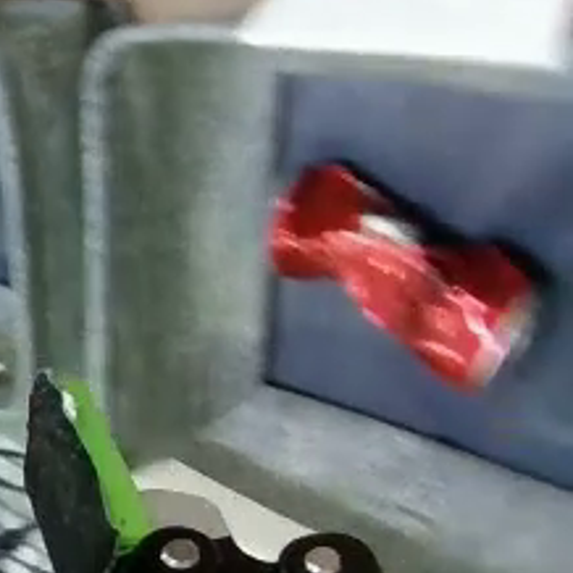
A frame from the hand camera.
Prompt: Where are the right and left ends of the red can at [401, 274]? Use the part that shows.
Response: [518, 354] and [280, 197]

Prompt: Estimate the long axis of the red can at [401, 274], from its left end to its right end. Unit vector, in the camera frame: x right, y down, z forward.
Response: x=0.77, y=0.50, z=-0.39

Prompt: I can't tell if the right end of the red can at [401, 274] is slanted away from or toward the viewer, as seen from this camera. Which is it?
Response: toward

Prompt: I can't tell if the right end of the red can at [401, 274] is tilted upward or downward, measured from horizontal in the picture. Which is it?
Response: down

